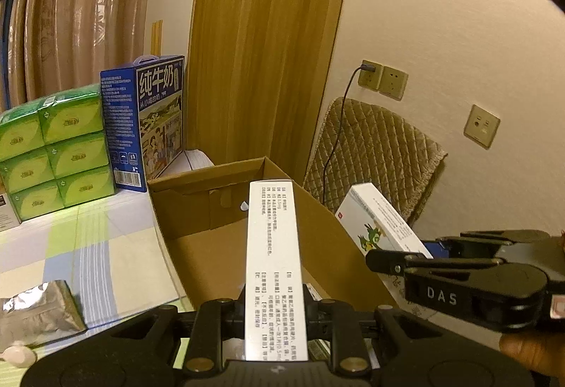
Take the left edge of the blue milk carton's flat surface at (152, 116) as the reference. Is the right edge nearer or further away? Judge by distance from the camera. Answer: further away
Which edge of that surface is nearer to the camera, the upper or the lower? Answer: upper
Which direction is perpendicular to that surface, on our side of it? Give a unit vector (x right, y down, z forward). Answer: x=0.98, y=0.18, z=0.00
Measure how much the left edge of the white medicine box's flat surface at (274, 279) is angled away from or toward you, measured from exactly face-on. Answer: toward by 1 degree
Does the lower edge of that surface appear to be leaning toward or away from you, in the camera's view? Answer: toward
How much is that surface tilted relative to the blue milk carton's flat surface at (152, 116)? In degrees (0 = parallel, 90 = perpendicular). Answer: 85 degrees
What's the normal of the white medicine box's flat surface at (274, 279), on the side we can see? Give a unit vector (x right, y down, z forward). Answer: x=0.04, y=-0.69, z=-0.72
